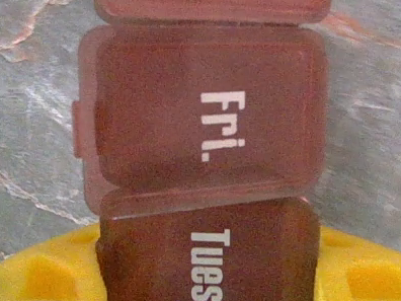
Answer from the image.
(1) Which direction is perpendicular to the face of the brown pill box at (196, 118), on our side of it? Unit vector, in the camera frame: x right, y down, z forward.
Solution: (-0.11, 0.27, -0.96)
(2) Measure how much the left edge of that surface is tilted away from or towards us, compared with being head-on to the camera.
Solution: 7° away
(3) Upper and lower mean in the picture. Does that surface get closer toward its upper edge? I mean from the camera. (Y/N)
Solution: Y
